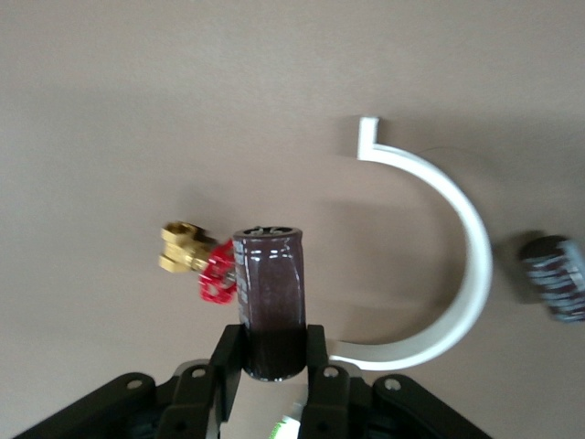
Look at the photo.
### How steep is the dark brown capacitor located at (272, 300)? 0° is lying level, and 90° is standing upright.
2 degrees

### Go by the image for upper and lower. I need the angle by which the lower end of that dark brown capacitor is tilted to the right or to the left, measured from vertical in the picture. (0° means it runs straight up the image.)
right by 7 degrees

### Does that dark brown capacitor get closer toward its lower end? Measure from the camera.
no

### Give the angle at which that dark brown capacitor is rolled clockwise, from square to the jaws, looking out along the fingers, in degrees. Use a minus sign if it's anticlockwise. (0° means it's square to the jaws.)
-5

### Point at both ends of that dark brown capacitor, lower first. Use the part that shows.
(282, 379) and (263, 226)

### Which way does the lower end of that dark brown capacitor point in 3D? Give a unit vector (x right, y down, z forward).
[0.10, 0.97, 0.22]

